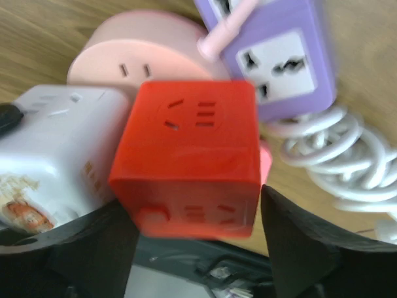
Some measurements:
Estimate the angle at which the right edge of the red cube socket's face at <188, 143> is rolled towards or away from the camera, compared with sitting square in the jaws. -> Away from the camera by 2 degrees
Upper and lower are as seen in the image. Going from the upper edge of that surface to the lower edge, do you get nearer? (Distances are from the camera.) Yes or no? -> Yes
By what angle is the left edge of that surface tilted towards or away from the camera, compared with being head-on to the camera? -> Away from the camera by 4 degrees
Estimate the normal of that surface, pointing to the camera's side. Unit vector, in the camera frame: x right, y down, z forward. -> [-0.02, -0.62, -0.78]
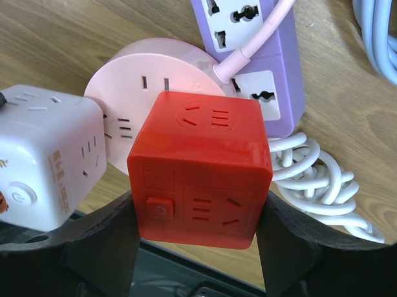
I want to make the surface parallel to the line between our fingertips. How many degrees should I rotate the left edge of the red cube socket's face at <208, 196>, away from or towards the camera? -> Turn it towards the camera by 2 degrees
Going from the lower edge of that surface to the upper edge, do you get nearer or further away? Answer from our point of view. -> Nearer
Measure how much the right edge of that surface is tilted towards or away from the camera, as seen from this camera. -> Towards the camera by 3 degrees
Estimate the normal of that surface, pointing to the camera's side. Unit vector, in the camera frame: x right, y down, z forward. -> [-0.07, 0.58, -0.81]
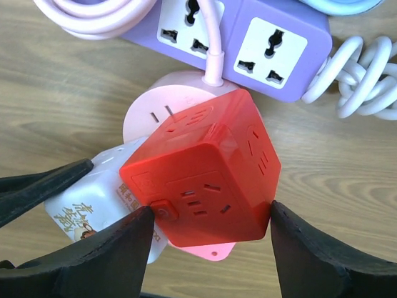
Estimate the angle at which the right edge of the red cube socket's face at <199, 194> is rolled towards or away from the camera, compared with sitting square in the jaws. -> Towards the camera by 12 degrees
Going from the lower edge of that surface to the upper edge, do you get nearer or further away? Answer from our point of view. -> Nearer
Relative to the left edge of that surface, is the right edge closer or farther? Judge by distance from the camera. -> Closer
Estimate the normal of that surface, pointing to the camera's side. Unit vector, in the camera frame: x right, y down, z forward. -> [-0.26, 0.52, -0.81]
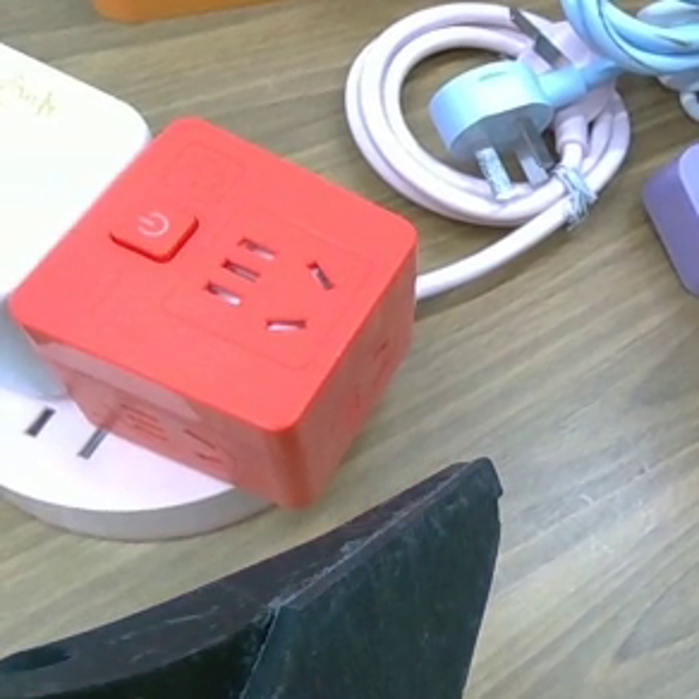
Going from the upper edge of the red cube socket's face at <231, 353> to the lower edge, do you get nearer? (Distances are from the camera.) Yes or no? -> Yes
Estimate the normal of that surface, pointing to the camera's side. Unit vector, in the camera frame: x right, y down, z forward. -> [-0.02, -0.40, -0.92]
